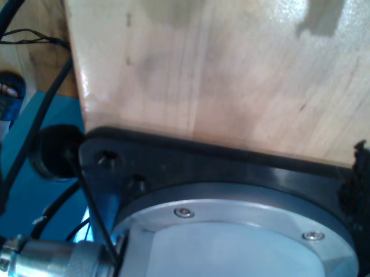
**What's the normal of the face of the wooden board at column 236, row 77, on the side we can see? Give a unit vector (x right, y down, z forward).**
x=-0.12, y=0.73, z=-0.68

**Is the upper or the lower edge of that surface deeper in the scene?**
Lower.

